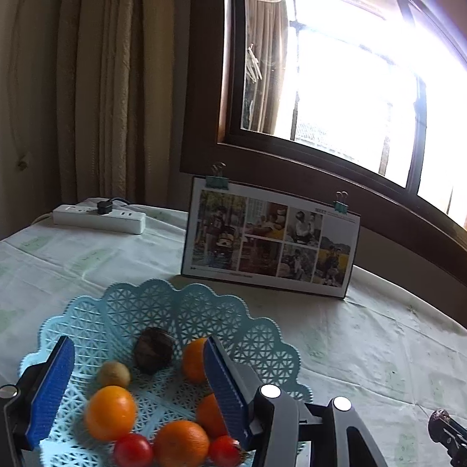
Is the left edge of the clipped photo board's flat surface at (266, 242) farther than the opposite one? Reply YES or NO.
NO

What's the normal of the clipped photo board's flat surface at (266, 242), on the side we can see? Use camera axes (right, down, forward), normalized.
[0.21, 0.10, -0.97]

